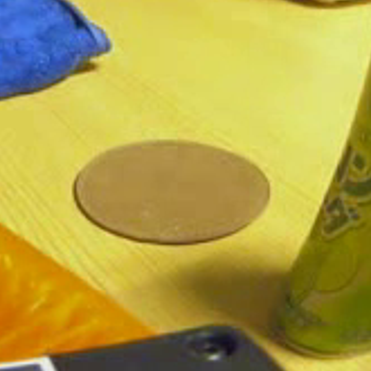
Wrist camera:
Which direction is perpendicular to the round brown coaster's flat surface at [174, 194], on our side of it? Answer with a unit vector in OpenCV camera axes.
x=0.15, y=-0.81, z=-0.57
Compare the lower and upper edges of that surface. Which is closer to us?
The lower edge.
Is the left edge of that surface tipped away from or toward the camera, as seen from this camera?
Toward the camera.
